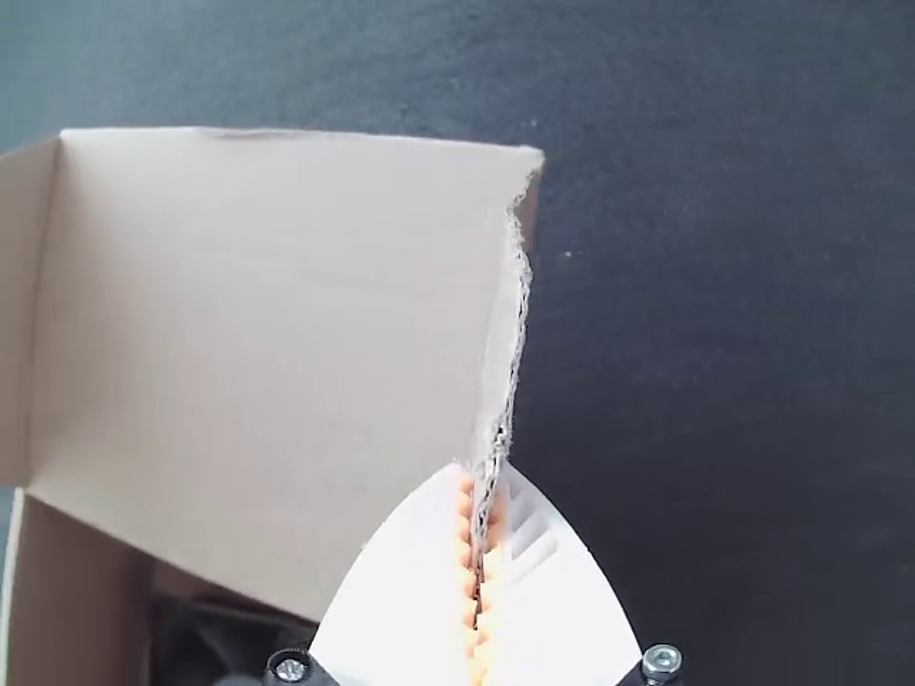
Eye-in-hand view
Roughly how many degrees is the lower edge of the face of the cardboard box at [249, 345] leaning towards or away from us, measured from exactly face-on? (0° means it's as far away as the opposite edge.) 3 degrees towards
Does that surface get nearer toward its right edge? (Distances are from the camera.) yes
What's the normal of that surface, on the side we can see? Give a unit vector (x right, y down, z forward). x=-0.31, y=-0.05, z=-0.95
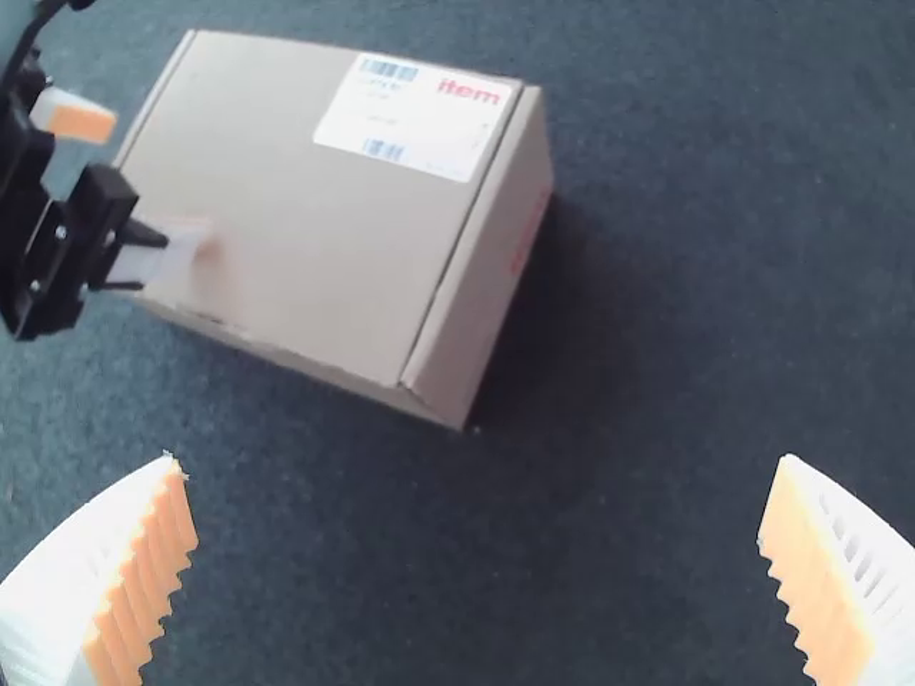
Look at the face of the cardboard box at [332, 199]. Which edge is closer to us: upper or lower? lower
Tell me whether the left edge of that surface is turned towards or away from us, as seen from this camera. away
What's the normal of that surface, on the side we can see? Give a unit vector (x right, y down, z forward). x=-0.19, y=-0.26, z=-0.95
